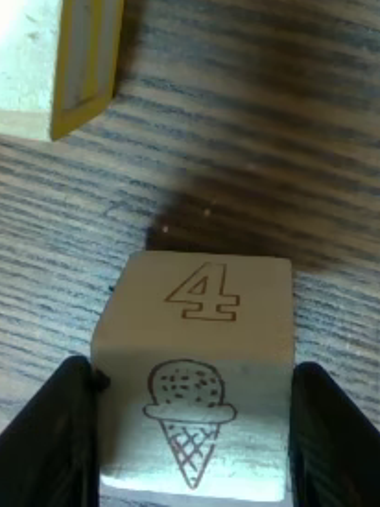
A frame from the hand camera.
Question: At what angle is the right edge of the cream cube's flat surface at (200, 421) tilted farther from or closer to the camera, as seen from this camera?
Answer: Closer to the camera by 8°.

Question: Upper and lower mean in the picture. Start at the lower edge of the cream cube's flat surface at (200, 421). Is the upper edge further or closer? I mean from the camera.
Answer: Closer.

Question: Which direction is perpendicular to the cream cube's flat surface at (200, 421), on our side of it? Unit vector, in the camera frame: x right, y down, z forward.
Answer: (-0.12, 0.41, -0.90)

